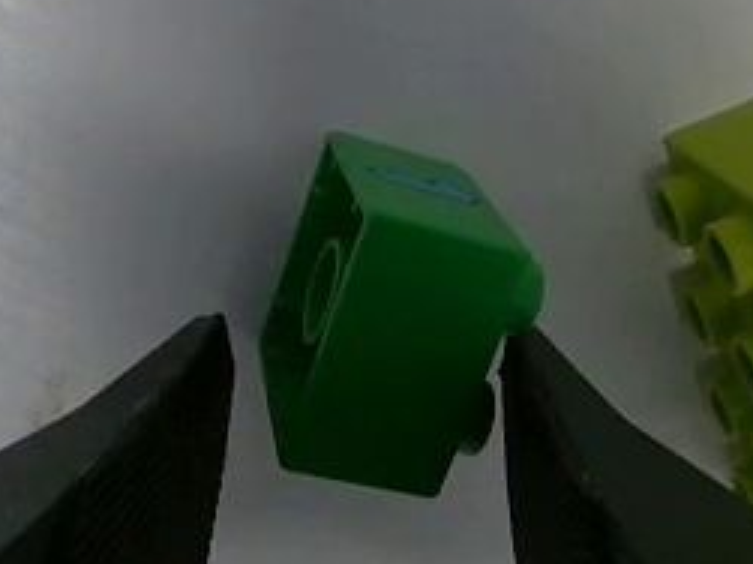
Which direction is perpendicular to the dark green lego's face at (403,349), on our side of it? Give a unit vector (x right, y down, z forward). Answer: x=0.11, y=0.45, z=-0.89
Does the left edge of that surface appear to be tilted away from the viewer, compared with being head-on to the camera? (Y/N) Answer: N
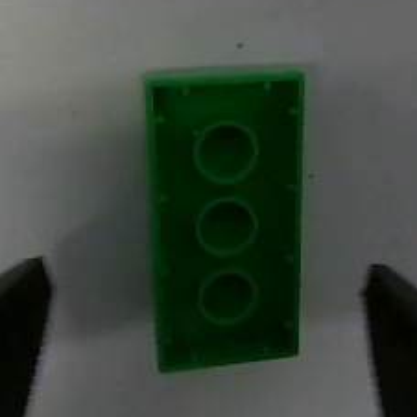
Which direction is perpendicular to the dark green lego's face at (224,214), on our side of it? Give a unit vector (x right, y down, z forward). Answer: x=0.14, y=0.30, z=-0.94
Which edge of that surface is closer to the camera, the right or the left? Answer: the left edge
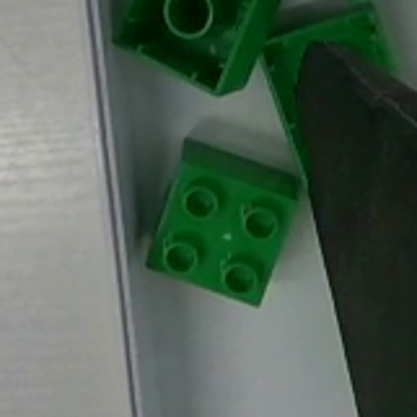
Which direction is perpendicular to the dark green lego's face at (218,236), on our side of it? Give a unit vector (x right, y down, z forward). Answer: x=0.03, y=0.36, z=-0.93
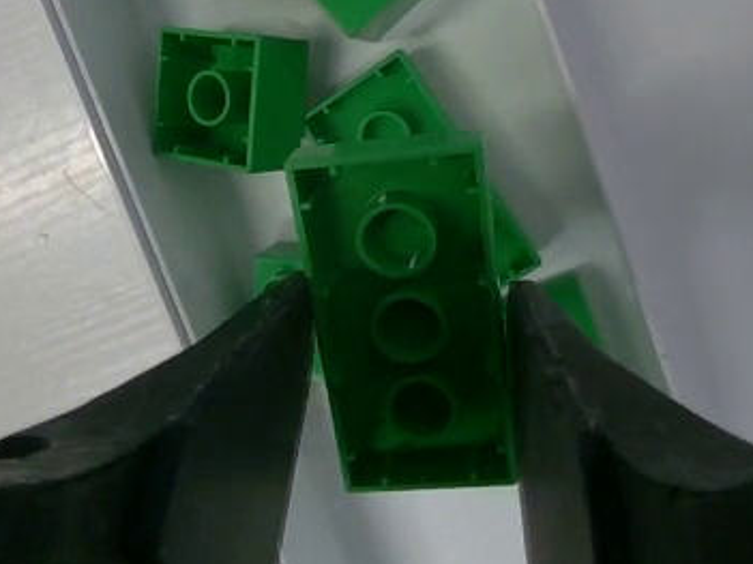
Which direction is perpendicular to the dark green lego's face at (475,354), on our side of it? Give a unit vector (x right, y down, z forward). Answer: x=-0.11, y=0.34, z=-0.93
